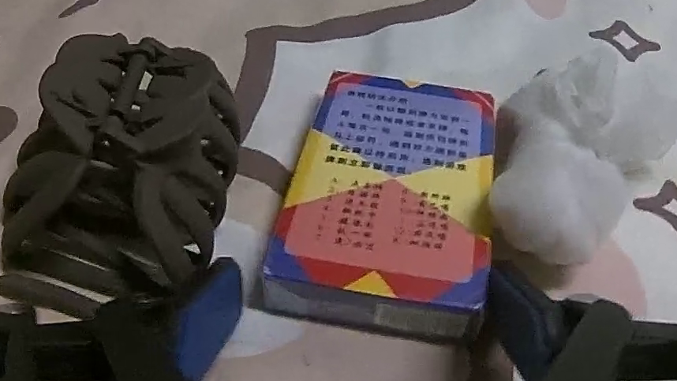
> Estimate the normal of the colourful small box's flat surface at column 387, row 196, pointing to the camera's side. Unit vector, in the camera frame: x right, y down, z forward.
[0.02, -0.54, -0.84]
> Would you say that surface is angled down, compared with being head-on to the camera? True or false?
False
